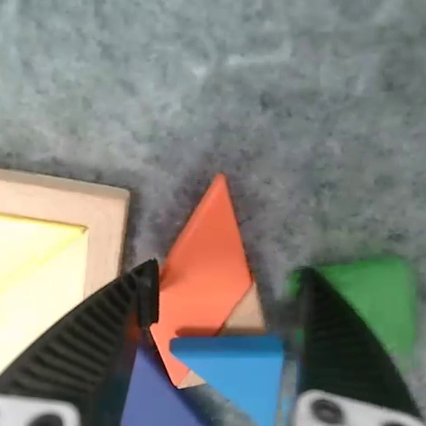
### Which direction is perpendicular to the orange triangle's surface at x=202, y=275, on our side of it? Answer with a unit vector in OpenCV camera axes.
x=0.07, y=0.45, z=-0.89

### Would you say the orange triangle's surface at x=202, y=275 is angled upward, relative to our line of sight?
no

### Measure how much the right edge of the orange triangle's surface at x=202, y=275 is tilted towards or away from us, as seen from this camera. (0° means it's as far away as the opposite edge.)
away from us by 3 degrees

